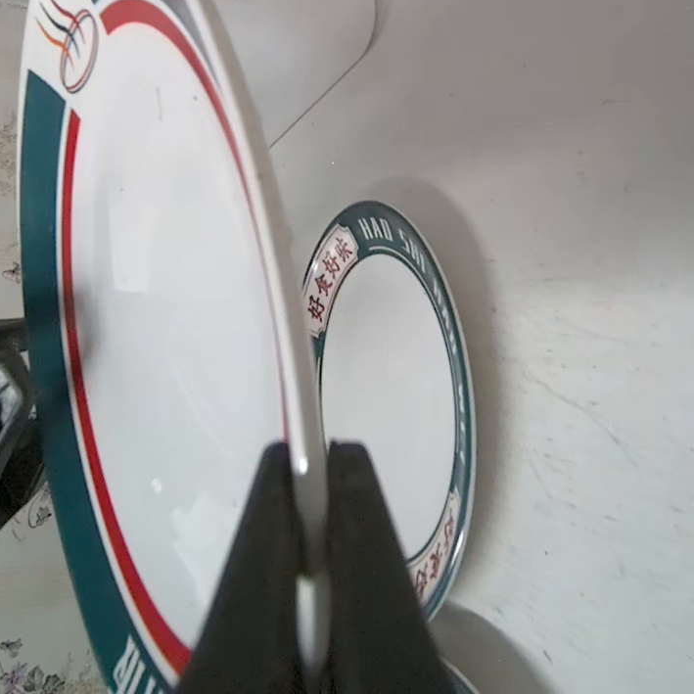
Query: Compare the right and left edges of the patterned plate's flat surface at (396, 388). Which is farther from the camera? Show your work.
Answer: Normal (right, down, forward): (-0.88, 0.01, -0.47)
Result: Left.
